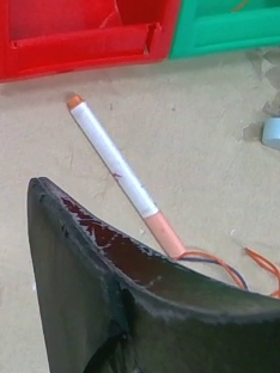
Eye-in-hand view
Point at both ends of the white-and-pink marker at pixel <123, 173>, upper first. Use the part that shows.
<70, 97> and <180, 257>
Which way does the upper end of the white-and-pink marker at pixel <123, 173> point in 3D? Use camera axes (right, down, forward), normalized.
x=-0.54, y=-0.84, z=-0.11
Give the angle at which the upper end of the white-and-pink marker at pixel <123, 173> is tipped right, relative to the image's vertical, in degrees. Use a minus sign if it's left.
-34
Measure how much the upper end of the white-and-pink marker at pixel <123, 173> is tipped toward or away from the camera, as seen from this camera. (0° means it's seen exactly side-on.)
4 degrees toward
